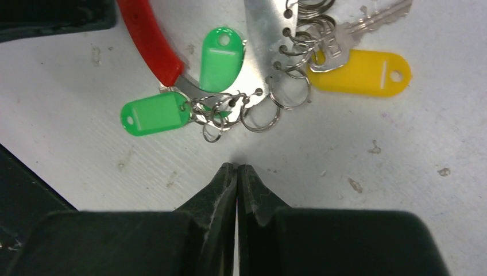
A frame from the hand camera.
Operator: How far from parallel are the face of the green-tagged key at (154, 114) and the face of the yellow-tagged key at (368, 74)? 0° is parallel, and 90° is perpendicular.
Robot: 12°
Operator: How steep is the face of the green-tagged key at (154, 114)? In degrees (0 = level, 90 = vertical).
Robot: 4°
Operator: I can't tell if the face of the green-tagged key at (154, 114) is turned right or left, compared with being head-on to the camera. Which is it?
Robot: left
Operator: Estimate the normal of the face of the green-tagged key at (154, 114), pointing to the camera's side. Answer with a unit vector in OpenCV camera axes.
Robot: (-0.25, 0.24, -0.94)
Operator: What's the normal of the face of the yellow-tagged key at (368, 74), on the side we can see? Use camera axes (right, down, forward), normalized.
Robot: (-0.18, 0.06, -0.98)
